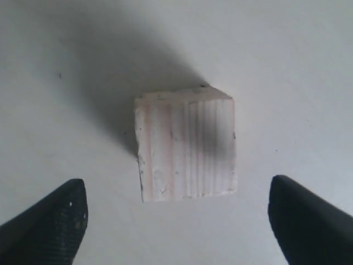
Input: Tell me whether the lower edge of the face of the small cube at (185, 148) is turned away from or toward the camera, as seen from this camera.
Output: away
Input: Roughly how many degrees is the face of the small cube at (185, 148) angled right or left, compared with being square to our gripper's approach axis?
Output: right by 4°
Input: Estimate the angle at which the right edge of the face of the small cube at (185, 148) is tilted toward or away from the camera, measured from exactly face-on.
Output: away by 8°
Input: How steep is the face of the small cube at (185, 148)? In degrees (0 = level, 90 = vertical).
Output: 1°
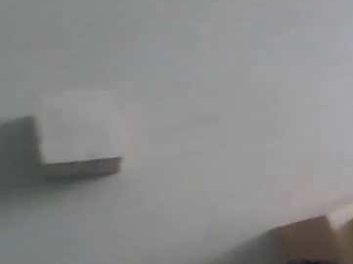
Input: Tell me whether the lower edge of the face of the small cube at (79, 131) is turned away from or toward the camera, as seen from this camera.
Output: toward
